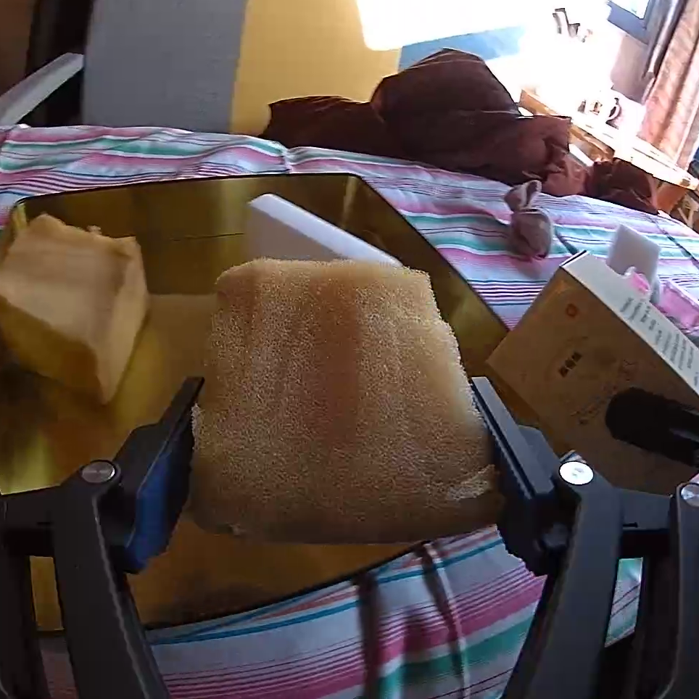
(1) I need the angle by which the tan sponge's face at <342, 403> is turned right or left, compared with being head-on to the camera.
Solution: 0°
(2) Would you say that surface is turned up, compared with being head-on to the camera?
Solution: yes
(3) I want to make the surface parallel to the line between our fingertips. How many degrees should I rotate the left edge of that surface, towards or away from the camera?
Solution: turn it 2° towards the camera
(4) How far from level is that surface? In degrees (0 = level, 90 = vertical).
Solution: 15°
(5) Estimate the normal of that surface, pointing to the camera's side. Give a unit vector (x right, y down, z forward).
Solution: x=0.01, y=-0.57, z=-0.82
